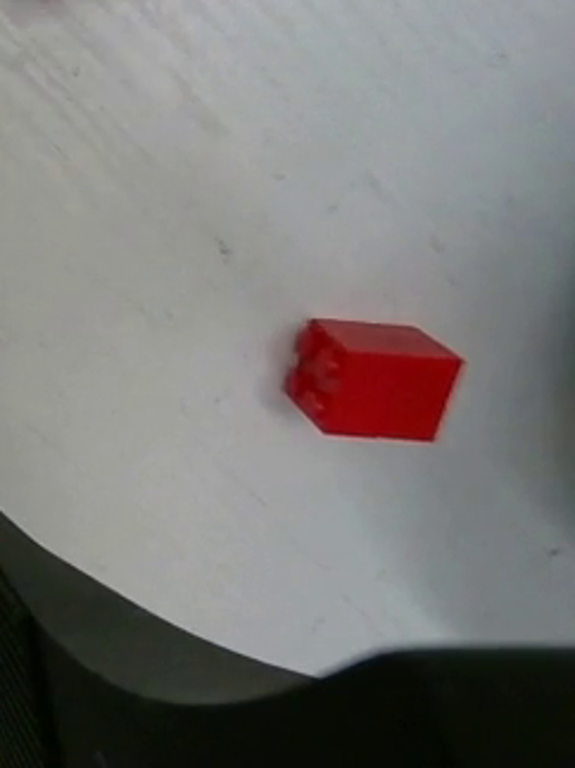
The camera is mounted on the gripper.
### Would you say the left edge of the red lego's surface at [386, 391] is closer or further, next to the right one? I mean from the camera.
Closer.

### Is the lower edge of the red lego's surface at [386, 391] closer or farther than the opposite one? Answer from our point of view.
Farther.

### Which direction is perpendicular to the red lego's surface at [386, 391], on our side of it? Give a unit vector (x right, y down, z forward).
(0.35, 0.38, -0.85)

